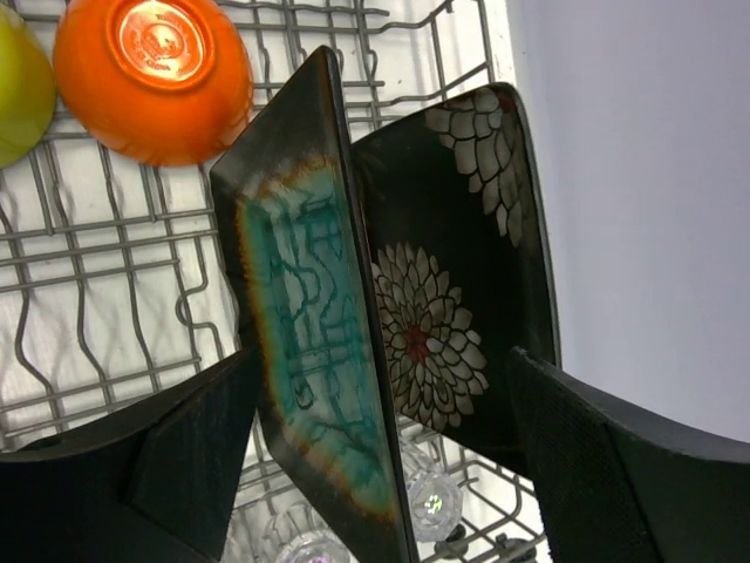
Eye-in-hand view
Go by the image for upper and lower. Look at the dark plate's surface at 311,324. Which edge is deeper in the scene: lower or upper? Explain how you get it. Normal (right, down, forward): x=-0.85, y=0.22, z=-0.49
Result: lower
